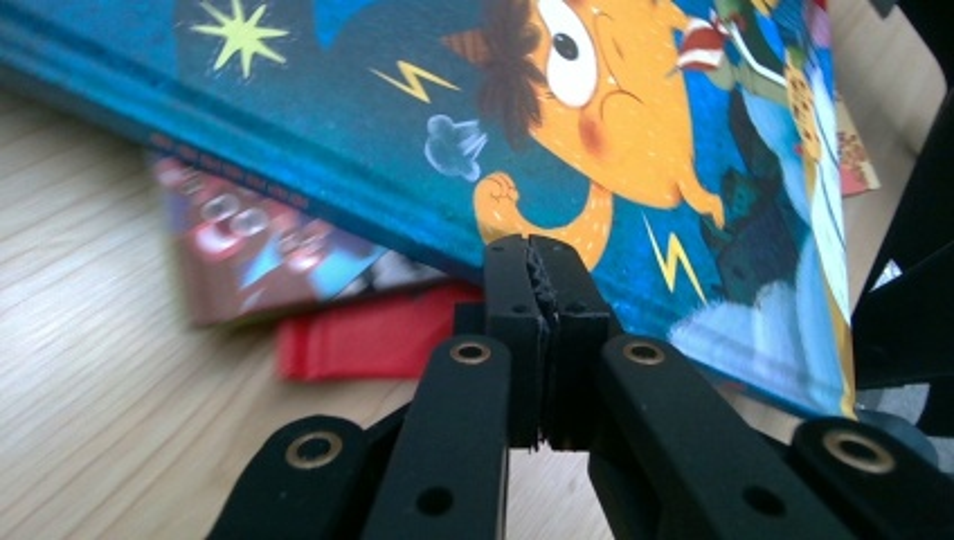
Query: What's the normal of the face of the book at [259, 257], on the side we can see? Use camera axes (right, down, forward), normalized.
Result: x=0.42, y=-0.27, z=-0.87
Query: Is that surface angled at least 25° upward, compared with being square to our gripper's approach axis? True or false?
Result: True.
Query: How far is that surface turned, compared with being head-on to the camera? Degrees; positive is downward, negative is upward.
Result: -17
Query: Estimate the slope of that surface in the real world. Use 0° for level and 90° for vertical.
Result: 0°.
